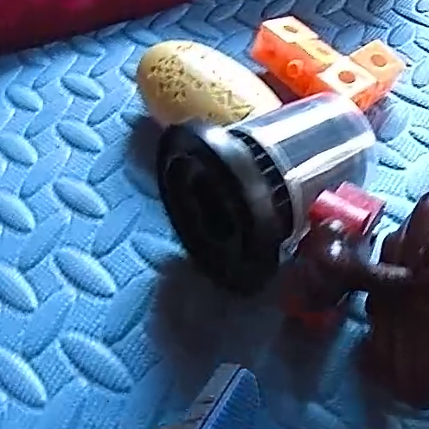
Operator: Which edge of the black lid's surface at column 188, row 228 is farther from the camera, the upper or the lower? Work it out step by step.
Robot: Normal (right, down, forward): x=-0.73, y=0.46, z=-0.50
Result: the lower edge
